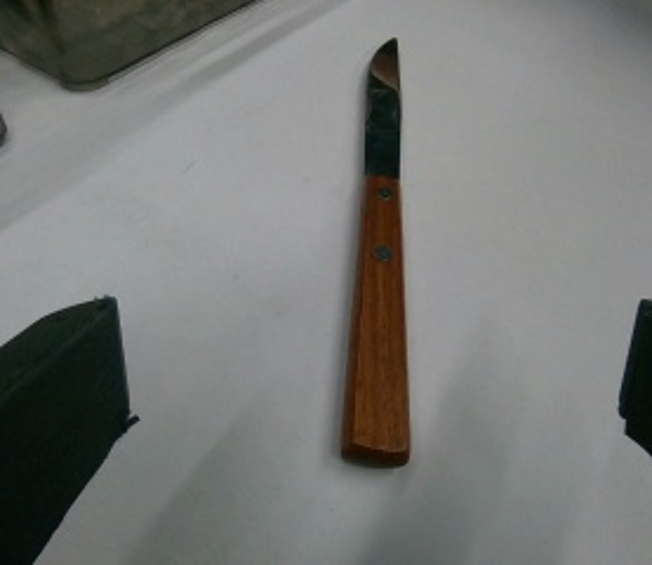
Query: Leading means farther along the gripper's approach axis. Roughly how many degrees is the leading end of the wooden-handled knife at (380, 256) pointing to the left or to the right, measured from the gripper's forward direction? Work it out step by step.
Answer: Ends: upper (384, 39); lower (376, 465)
Axis, lower to upper (right, down, forward): [0.08, -0.77, 0.64]
Fingers: [0.00, -0.30, 0.95]
Result: 5° to the right.
